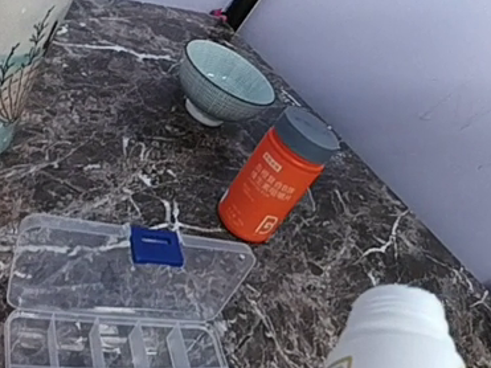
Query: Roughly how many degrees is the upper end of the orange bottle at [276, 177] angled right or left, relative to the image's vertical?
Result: 37 degrees right
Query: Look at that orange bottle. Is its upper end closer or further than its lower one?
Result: Closer
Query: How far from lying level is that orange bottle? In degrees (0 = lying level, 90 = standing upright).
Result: 88 degrees
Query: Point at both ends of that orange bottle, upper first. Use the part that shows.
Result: [321, 121] and [234, 234]
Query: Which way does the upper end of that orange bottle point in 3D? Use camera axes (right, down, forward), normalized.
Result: x=0.51, y=-0.71, z=-0.48
